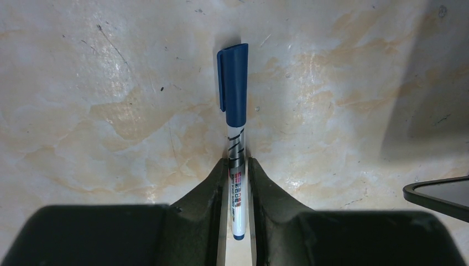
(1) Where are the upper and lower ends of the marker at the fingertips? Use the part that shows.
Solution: (x=231, y=44) and (x=240, y=239)
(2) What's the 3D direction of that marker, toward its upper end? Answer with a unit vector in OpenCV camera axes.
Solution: x=-0.04, y=-0.88, z=-0.47
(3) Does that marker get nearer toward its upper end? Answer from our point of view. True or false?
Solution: true
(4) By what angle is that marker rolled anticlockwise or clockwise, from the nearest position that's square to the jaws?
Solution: anticlockwise by 2°
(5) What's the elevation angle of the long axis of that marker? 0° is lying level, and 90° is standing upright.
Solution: 3°
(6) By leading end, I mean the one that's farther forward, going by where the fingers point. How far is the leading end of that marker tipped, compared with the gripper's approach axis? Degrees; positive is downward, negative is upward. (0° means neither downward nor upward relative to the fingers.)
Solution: -69
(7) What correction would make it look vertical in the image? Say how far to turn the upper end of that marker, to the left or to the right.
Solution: turn it to the right by 3°
